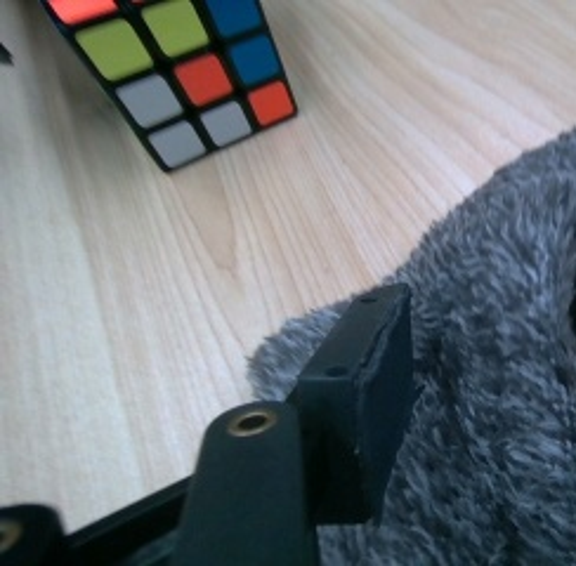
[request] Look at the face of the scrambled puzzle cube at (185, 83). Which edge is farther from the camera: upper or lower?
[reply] the lower edge
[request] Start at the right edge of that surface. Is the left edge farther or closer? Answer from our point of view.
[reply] closer
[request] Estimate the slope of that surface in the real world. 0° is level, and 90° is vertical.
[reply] 85 degrees
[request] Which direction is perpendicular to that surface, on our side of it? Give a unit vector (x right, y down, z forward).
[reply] (0.40, 0.61, -0.68)
